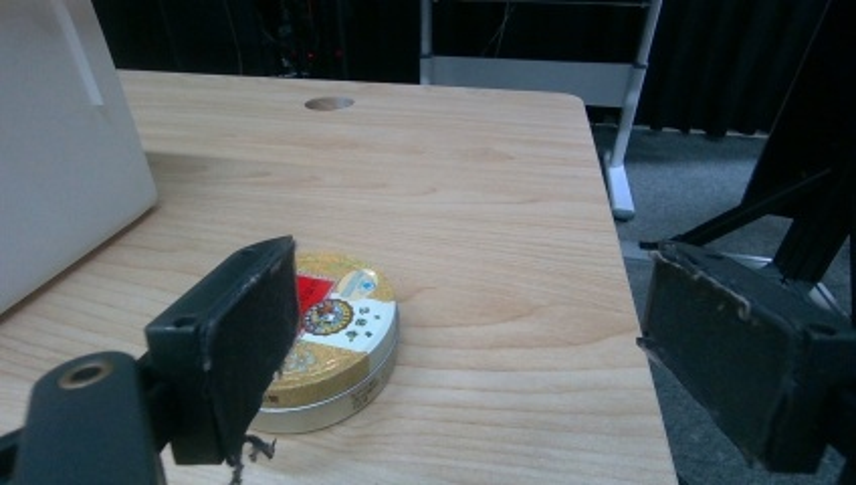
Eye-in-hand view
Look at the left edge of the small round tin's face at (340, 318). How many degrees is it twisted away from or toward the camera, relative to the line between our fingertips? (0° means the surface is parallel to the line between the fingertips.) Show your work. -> Normal (right, down, forward): x=-0.01, y=-0.82, z=-0.57
Line between the fingertips: x=1.00, y=0.01, z=0.01
Result: away from the camera by 1°
